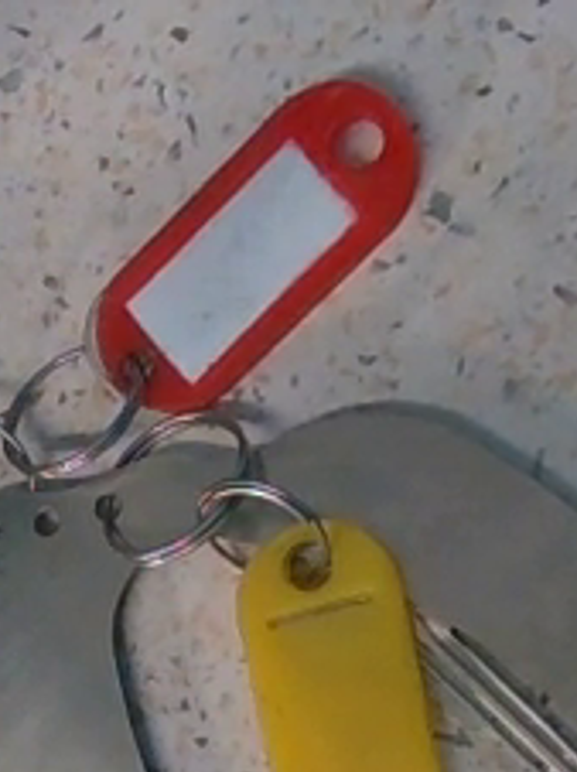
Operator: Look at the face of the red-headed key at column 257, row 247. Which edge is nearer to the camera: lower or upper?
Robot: lower
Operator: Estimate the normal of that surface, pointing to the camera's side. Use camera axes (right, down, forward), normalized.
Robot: x=-0.23, y=-0.18, z=-0.96
